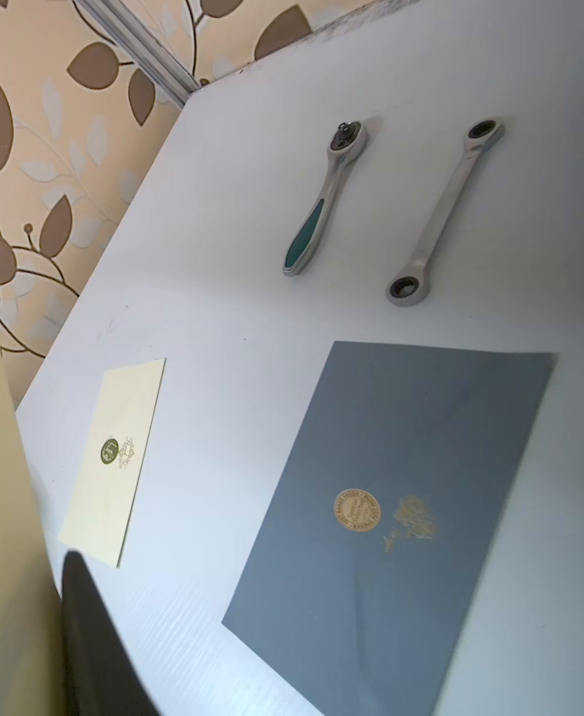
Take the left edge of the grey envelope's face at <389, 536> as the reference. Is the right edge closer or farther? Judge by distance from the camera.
Closer
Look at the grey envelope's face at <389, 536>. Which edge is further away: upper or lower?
Upper
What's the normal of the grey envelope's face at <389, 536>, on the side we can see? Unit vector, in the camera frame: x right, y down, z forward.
(-0.49, -0.43, -0.75)
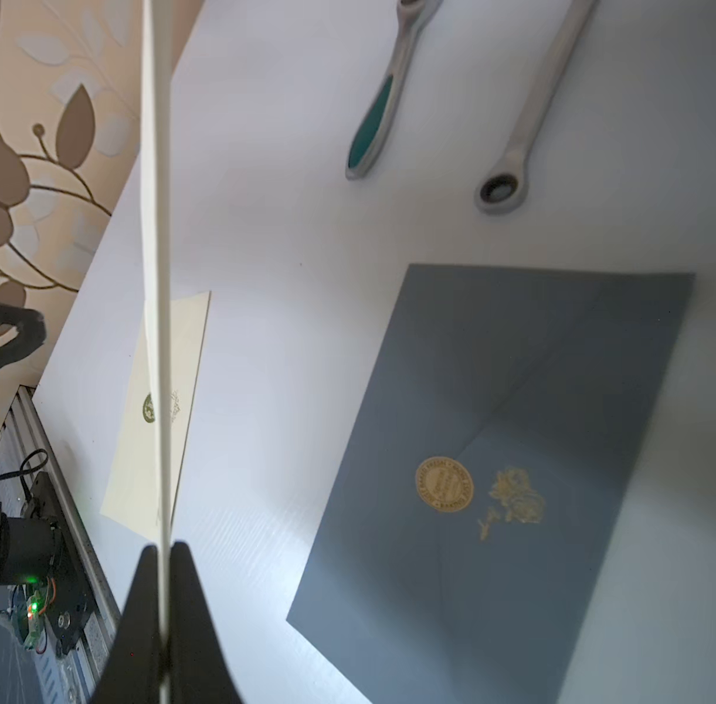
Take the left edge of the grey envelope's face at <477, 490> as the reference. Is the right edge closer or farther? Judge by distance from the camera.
Closer
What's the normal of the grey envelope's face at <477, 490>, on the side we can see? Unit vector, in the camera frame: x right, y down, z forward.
(-0.42, -0.28, -0.86)
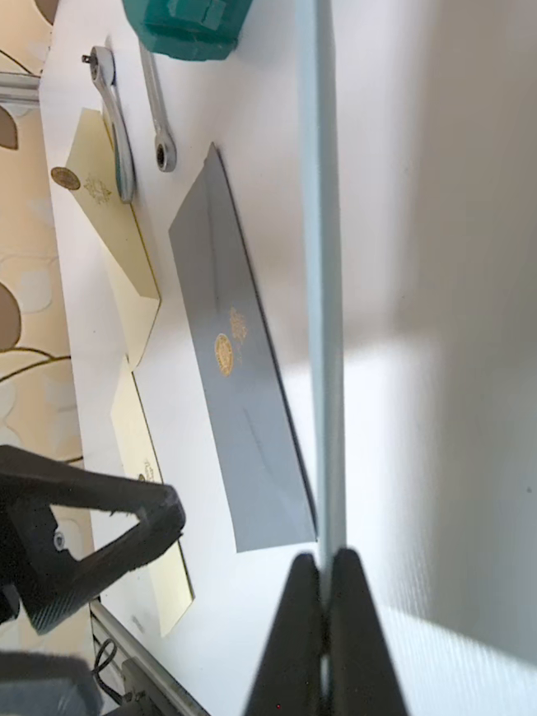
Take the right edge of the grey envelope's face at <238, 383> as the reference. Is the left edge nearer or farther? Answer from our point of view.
Farther
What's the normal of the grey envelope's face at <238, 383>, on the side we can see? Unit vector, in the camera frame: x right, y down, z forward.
(-0.87, 0.16, -0.47)
